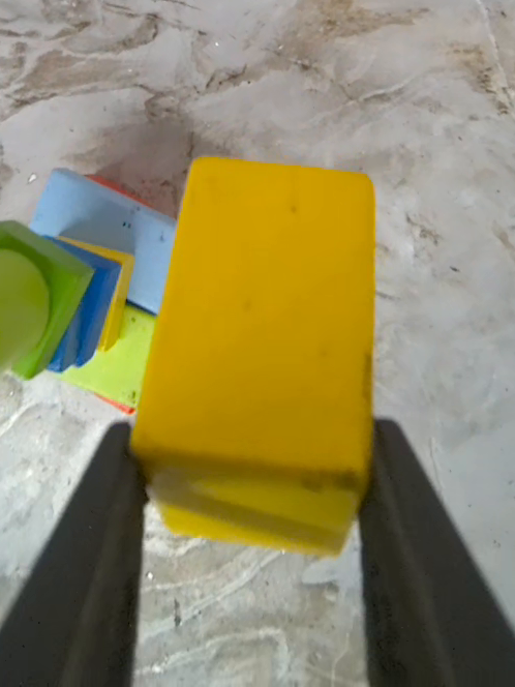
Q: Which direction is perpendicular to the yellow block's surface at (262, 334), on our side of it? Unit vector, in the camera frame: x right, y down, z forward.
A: [-0.03, -0.34, -0.94]
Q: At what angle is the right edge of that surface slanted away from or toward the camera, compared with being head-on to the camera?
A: toward by 1 deg
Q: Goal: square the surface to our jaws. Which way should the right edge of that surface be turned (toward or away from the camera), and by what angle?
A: turn it away from the camera by 2 deg
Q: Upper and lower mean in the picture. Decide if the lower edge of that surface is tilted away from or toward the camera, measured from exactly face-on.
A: toward
